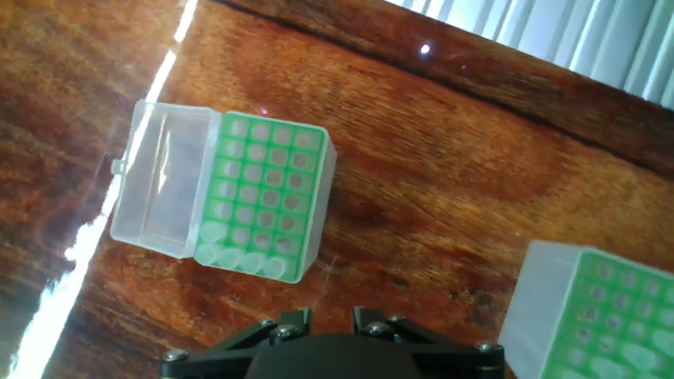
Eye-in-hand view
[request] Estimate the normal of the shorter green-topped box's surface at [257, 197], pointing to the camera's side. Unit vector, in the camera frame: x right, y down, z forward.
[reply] x=-0.05, y=-0.04, z=-1.00
